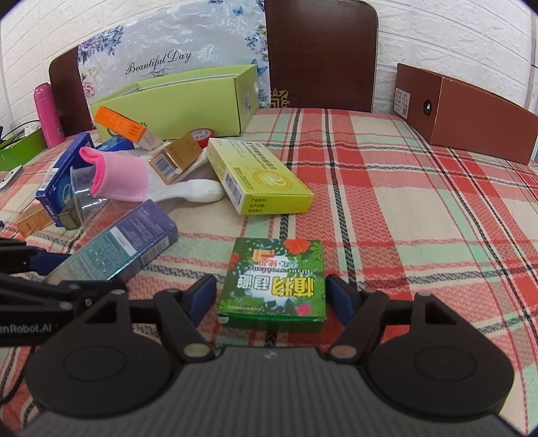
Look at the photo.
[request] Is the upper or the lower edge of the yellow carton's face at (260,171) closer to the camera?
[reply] The lower edge
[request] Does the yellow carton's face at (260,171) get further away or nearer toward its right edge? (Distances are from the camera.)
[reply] Further away
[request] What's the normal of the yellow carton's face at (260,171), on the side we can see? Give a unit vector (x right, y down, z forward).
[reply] x=0.23, y=-0.79, z=-0.57
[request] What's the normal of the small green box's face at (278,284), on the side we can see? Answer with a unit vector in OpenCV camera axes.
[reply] x=-0.03, y=-0.76, z=-0.65
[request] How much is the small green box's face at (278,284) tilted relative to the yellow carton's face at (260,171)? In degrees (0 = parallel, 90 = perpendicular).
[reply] 16 deg
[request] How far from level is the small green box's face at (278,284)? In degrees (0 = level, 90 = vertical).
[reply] 1 deg
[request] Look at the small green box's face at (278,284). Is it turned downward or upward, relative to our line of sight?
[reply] Upward
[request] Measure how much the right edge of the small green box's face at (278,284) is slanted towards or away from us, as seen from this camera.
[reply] 0 deg
